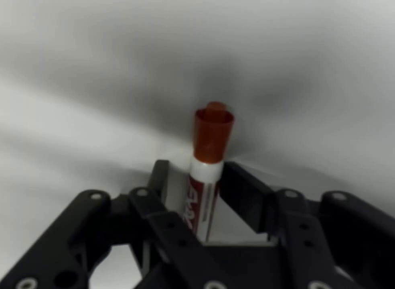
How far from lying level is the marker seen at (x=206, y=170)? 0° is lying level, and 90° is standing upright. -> 4°
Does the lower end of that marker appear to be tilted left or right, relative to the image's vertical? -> left
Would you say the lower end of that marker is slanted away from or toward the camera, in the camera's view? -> away from the camera
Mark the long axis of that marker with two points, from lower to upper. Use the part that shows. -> (x=194, y=239) and (x=217, y=101)
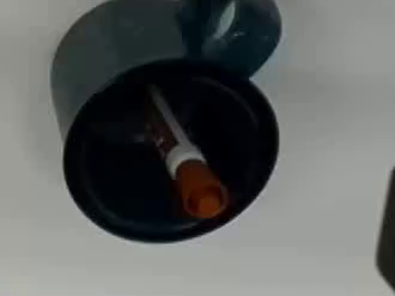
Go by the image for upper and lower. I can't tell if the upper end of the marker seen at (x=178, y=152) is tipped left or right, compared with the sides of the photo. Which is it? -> left
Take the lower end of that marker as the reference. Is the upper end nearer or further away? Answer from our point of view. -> further away
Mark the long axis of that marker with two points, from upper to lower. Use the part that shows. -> (x=143, y=89) and (x=214, y=216)
